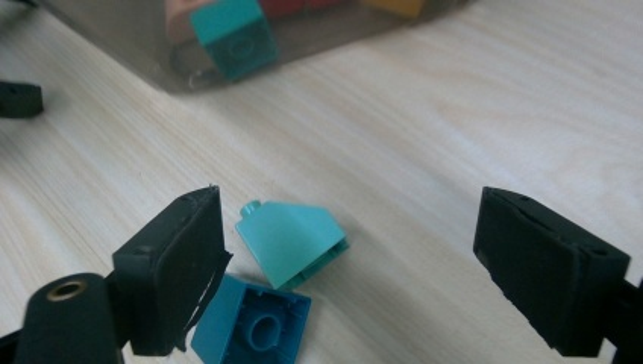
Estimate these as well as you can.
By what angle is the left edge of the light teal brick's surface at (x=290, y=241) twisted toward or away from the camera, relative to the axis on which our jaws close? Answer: 8° away from the camera.
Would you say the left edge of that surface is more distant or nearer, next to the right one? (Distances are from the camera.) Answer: More distant.
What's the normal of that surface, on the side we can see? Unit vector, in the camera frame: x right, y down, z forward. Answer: (-0.13, -0.29, -0.95)
